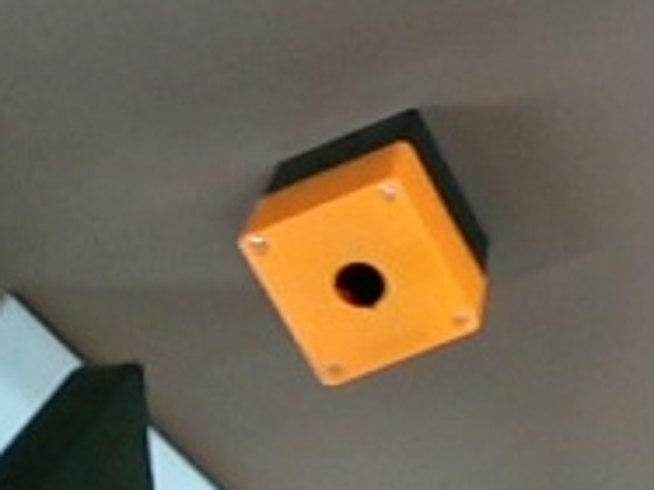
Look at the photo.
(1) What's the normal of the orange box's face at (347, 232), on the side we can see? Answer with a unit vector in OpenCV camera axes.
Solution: (-0.20, 0.53, -0.82)
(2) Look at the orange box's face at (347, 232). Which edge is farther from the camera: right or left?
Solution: Left.
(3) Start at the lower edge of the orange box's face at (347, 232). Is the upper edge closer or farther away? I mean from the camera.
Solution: Closer.
